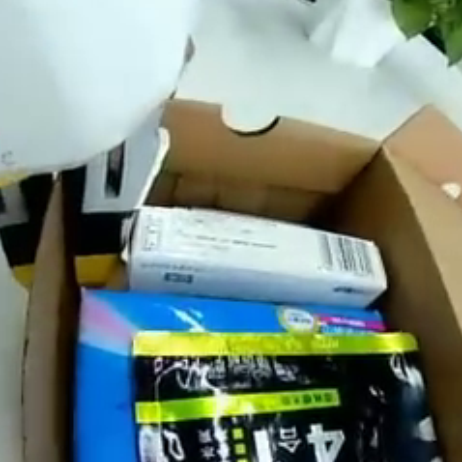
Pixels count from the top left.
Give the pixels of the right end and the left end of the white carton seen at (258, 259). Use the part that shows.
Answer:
(387, 280) and (128, 246)
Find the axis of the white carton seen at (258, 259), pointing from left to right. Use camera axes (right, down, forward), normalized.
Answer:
x=0.97, y=0.14, z=0.18
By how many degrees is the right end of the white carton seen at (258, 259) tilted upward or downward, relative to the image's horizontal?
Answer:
8 degrees down
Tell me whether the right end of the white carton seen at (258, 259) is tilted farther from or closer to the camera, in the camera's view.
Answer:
farther
